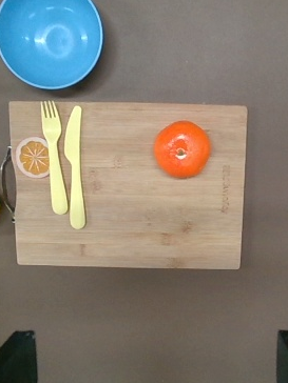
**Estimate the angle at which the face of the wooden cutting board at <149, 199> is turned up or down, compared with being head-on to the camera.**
Down by 12°

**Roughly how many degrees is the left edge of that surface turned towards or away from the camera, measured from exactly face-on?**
Away by 4°

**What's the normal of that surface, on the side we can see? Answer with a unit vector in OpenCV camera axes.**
x=-0.09, y=0.19, z=-0.98

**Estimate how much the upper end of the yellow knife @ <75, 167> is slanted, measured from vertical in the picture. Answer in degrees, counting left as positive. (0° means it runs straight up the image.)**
4

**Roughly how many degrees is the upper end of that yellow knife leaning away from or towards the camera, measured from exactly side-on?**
Towards by 6°

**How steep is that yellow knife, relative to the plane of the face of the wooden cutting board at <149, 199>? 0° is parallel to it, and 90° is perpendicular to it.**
1°

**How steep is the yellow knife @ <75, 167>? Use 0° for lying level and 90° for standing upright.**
0°

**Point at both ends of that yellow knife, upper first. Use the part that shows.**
<71, 105> and <79, 228>

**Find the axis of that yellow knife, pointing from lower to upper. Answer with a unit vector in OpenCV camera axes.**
x=-0.03, y=-0.98, z=-0.17

